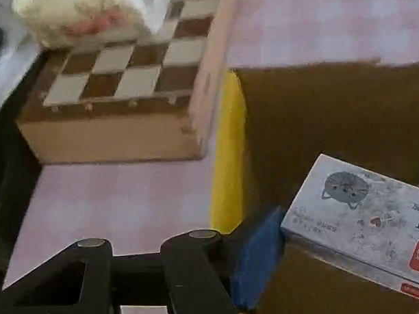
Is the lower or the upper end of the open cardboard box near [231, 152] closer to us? the lower end
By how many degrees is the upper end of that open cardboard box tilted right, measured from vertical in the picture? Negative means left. 1
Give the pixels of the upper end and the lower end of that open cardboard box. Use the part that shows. [234, 71] and [232, 233]
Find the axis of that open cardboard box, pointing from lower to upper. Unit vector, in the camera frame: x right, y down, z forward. x=0.04, y=-0.84, z=0.54
